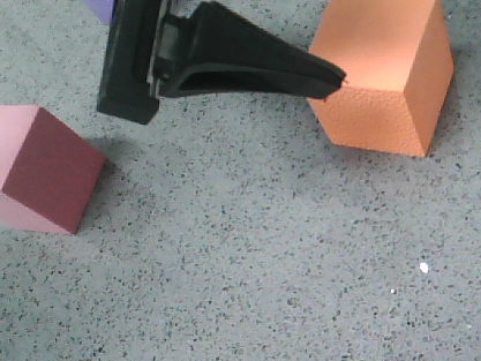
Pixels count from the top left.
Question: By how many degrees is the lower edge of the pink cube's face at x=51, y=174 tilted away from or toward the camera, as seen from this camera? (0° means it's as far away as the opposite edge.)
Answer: away from the camera by 3°

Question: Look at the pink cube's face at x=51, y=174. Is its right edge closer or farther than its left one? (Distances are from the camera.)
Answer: farther

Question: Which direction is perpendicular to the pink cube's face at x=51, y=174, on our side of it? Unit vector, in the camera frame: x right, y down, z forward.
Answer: x=0.84, y=0.06, z=-0.54

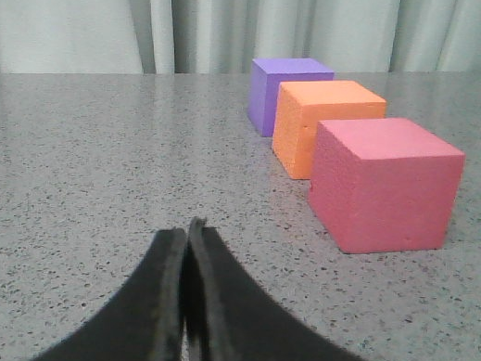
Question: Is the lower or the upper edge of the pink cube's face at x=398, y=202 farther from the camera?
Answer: the lower edge

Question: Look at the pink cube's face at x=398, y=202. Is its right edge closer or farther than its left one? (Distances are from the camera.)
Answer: farther

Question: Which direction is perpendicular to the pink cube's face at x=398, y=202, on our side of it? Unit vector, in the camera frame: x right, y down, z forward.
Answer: x=0.22, y=0.45, z=-0.87

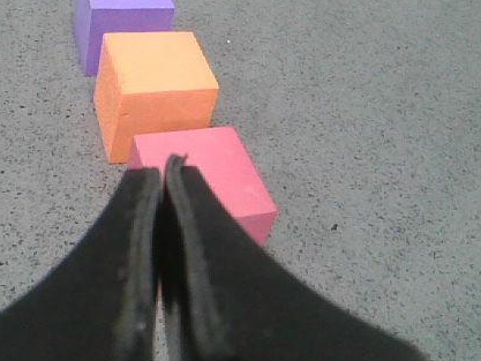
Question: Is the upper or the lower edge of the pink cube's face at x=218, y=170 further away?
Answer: the upper edge

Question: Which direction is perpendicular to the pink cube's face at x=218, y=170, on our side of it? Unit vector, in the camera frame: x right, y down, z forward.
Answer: x=0.25, y=-0.65, z=-0.72

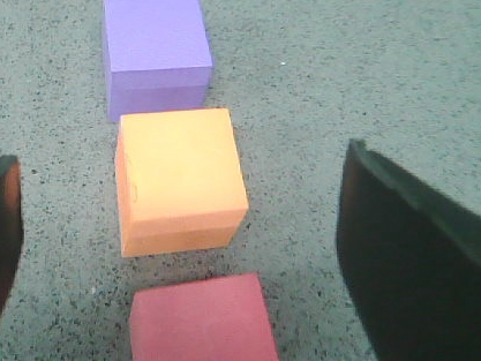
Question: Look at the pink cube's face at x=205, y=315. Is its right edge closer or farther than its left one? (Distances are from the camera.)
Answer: farther

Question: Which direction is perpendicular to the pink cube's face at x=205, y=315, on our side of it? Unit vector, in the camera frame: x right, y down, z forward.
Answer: x=0.21, y=-0.40, z=-0.89

